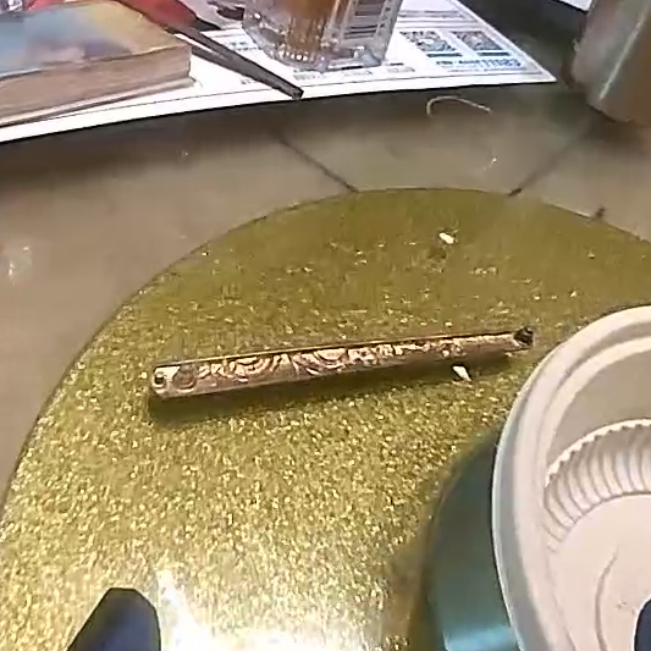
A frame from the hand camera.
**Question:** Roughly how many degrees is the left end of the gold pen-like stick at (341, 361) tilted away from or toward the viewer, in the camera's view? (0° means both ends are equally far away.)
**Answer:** toward the viewer by 22 degrees

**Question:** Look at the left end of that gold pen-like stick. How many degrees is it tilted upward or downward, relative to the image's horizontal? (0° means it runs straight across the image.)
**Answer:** downward by 6 degrees

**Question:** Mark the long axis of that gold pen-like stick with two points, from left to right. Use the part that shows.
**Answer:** (148, 383) and (533, 340)

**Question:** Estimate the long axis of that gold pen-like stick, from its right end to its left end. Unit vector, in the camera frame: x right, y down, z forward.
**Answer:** (-0.94, 0.09, -0.34)

